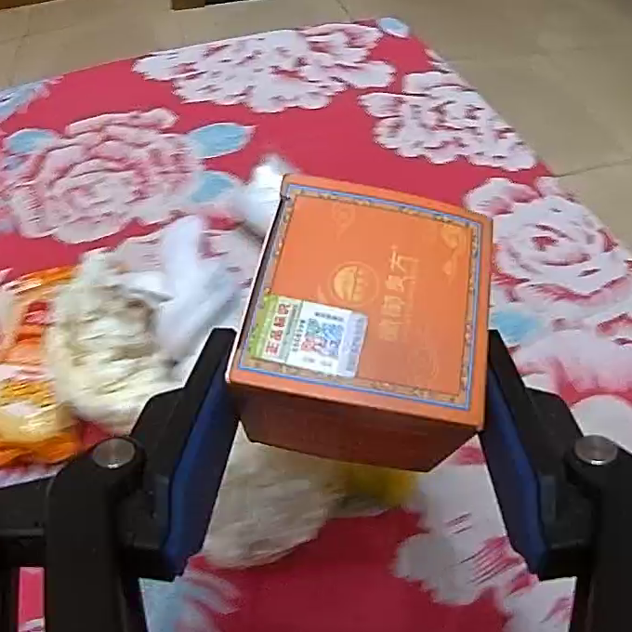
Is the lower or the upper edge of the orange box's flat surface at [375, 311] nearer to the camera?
Lower.
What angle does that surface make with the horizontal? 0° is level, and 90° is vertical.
12°.
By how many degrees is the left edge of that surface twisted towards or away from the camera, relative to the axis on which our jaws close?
7° towards.
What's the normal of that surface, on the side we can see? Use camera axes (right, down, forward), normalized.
x=0.06, y=-0.37, z=-0.93
